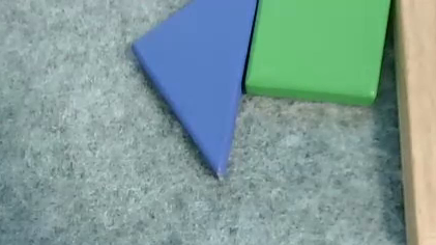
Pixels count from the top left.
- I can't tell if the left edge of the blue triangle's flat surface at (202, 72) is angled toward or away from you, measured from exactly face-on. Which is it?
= away
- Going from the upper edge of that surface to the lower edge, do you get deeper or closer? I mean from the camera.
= closer
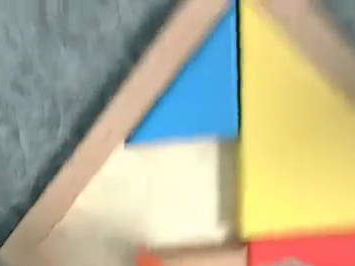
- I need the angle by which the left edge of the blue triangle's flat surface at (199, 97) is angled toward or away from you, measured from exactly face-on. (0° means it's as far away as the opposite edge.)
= 5° toward
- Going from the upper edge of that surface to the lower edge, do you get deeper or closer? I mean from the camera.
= deeper
